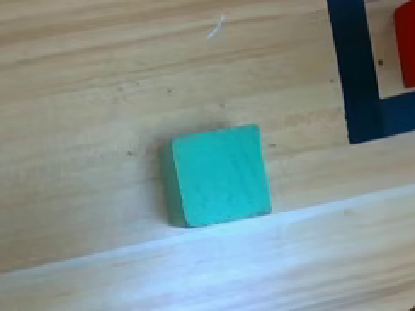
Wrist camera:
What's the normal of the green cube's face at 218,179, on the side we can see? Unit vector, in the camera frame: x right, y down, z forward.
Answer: x=0.21, y=-0.10, z=-0.97
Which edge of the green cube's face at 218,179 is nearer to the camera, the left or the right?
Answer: The left edge
